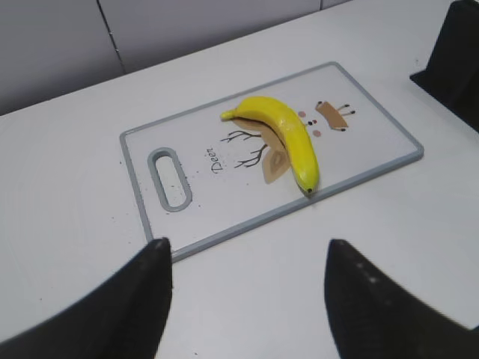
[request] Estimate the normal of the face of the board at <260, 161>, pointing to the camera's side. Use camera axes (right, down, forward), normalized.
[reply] x=-0.08, y=-0.59, z=-0.80
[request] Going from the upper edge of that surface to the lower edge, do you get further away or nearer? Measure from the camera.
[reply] nearer
